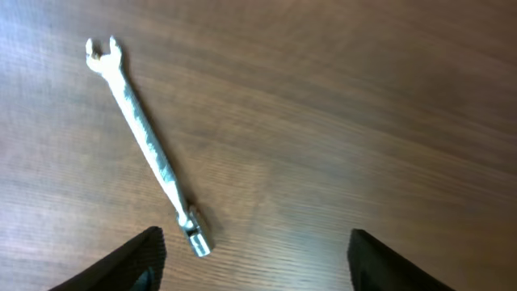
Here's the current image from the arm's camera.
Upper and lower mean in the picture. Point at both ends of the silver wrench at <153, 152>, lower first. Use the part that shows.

<207, 254> and <94, 37>

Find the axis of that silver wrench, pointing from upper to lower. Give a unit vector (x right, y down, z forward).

x=0.39, y=0.90, z=0.19

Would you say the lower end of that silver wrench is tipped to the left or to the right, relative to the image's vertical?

right

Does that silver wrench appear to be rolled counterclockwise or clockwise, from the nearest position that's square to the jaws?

CCW

